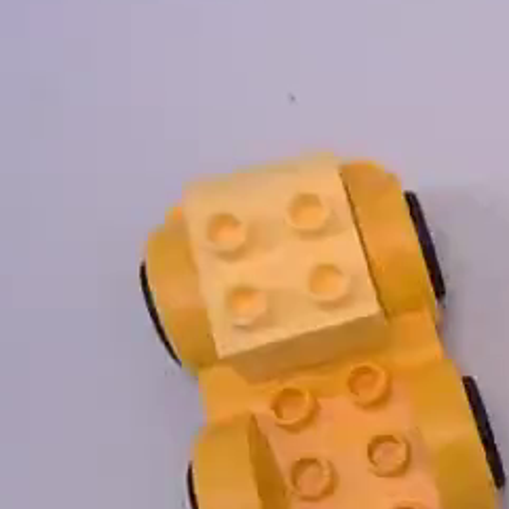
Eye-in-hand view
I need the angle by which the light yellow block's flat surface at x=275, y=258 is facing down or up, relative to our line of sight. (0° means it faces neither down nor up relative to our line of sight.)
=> 23° up.
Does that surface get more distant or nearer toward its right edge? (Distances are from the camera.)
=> Nearer.
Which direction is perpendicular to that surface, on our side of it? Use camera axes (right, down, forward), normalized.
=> [-0.25, -0.39, -0.89]
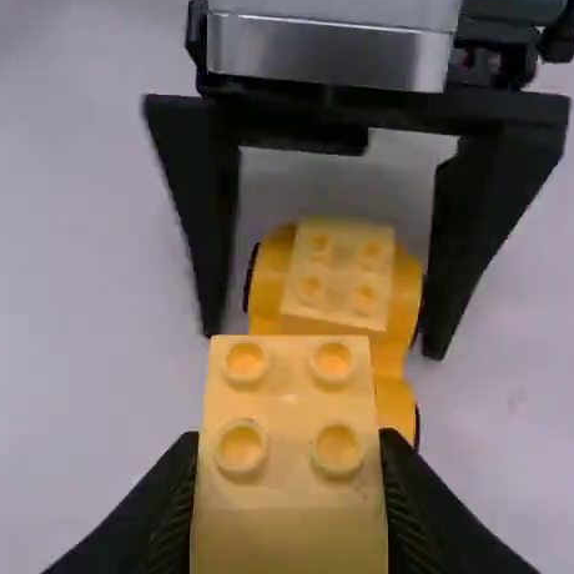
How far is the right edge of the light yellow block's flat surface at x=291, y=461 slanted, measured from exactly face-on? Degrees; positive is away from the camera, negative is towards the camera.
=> 0
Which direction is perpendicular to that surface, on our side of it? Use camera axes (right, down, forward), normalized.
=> [-0.02, -0.56, -0.83]
